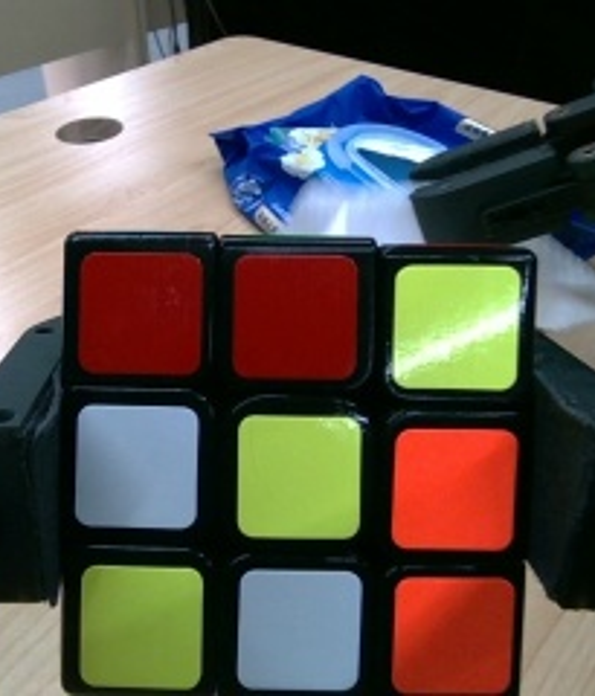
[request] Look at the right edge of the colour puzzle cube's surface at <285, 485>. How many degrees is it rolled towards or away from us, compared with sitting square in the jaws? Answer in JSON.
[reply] {"direction": "towards", "degrees": 3}
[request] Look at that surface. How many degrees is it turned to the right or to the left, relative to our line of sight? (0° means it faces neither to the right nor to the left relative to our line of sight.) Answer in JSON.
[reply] {"direction": "right", "degrees": 4}
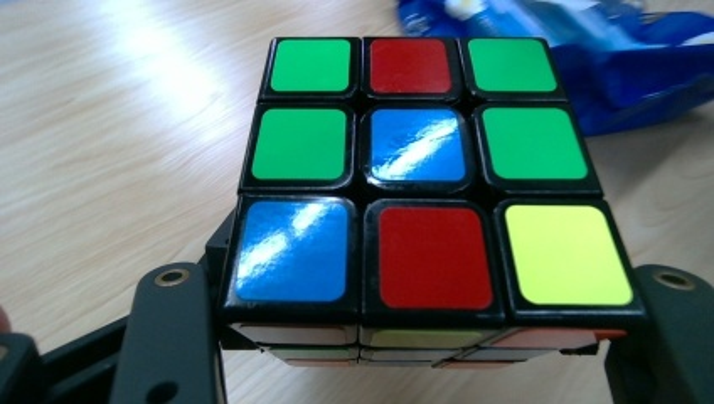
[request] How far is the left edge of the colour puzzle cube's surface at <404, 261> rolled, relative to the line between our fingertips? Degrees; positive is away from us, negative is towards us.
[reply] 1
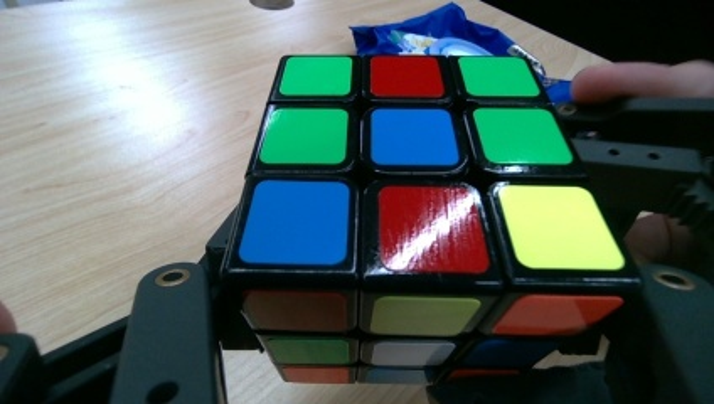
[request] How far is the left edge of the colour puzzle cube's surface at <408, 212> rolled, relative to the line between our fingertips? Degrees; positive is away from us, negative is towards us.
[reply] 1
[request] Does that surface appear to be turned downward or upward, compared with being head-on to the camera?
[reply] Up.
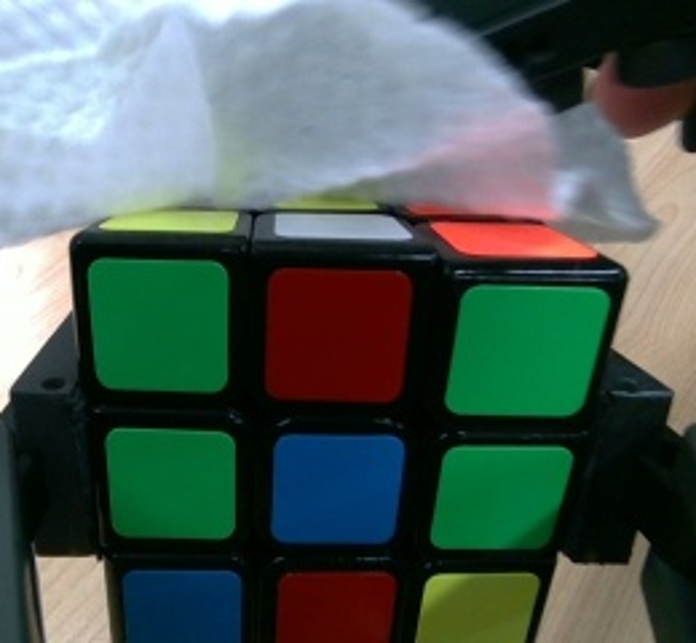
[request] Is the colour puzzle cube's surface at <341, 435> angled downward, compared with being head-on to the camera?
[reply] Yes.
